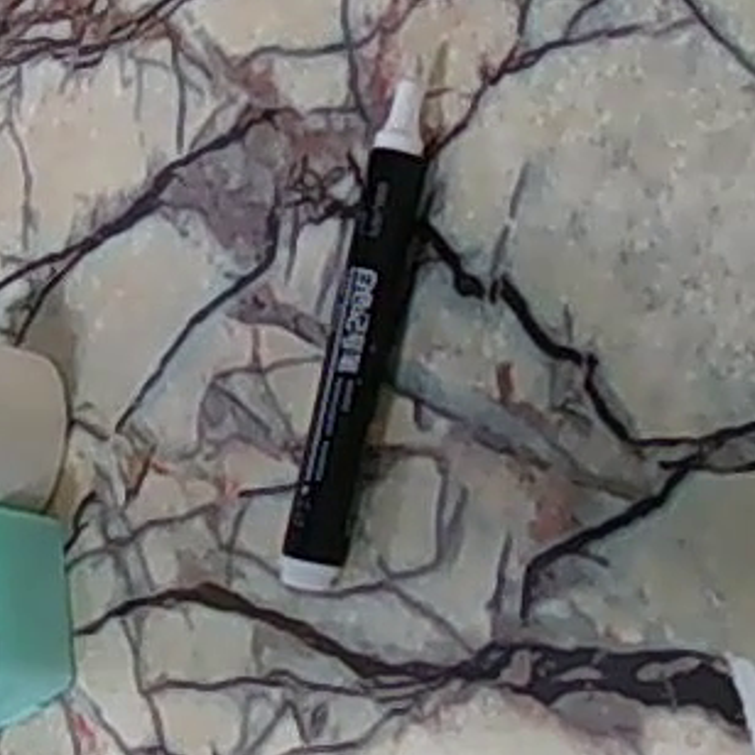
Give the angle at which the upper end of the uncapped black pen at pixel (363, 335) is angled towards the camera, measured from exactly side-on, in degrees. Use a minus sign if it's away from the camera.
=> -4
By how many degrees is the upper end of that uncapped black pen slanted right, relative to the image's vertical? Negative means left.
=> 12
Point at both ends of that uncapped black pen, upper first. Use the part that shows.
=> (414, 82) and (308, 588)
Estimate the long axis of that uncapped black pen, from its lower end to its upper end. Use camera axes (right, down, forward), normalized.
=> [0.20, -0.98, 0.05]
